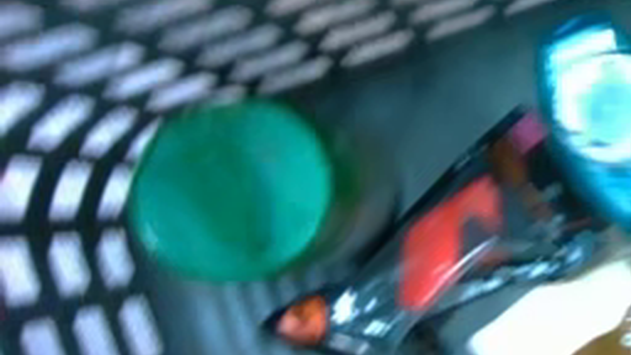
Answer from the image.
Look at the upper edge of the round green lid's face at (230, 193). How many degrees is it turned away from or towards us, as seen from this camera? Away from us by 1 degree
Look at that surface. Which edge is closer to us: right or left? The right edge
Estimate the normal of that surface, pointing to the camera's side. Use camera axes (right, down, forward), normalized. x=-0.39, y=-0.03, z=-0.92
